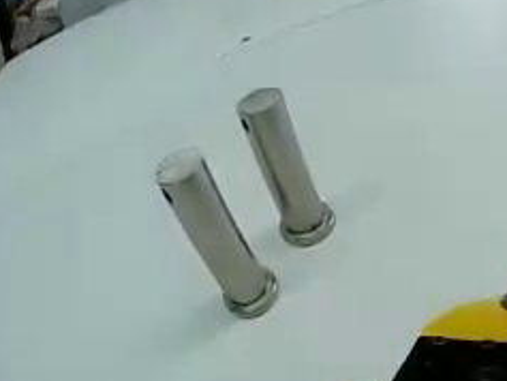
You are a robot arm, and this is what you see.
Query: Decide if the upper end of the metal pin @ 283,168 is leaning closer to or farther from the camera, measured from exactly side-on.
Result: closer to the camera
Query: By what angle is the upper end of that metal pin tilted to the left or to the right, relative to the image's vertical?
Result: to the left by 22 degrees
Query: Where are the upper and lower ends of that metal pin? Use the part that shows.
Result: 255,90 and 316,243
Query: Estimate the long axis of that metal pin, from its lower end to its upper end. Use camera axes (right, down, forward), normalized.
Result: x=-0.36, y=-0.75, z=-0.55
